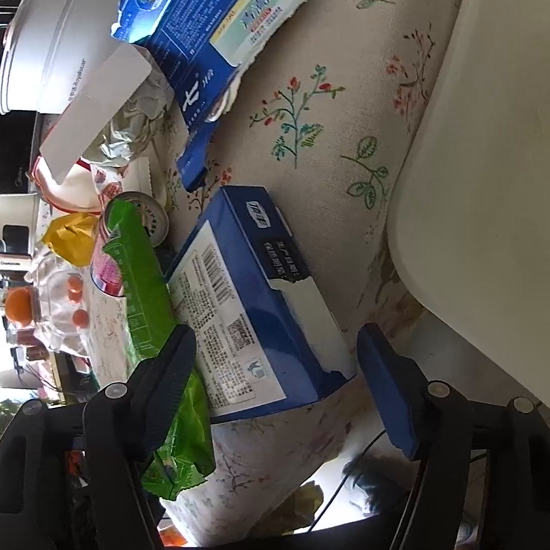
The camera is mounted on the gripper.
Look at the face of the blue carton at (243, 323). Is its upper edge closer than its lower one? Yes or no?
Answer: Yes.
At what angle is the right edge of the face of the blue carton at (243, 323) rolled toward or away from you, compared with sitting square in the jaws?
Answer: Toward me by 45 degrees.
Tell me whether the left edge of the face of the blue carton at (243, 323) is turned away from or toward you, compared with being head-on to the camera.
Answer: Away from me.
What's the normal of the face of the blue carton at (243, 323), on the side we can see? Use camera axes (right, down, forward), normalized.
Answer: [-0.71, 0.12, -0.69]
